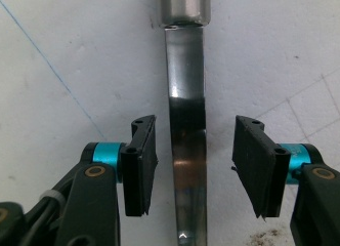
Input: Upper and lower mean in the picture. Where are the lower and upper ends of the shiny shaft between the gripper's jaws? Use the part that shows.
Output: column 193, row 245 and column 184, row 26
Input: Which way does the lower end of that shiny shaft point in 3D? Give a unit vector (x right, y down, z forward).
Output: x=0.06, y=0.96, z=0.26
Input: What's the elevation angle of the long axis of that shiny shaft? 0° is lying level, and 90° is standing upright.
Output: 0 deg.
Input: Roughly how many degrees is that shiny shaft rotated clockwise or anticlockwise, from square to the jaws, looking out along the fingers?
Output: 3 deg anticlockwise.
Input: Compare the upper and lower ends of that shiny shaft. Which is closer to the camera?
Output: The upper end.
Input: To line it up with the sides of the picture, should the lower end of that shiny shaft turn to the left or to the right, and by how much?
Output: Turn it 2 deg to the left.
